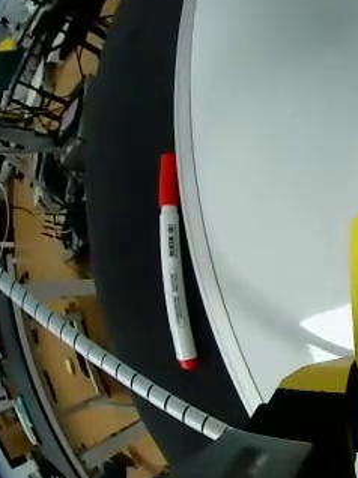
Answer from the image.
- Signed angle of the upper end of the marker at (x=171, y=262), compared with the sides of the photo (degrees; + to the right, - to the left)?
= -5
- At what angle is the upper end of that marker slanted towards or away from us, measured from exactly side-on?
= Away from us by 2°.
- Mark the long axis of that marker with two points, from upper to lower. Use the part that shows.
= (x=170, y=154) and (x=191, y=369)
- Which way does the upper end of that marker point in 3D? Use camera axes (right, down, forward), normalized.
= [-0.06, -0.99, 0.10]
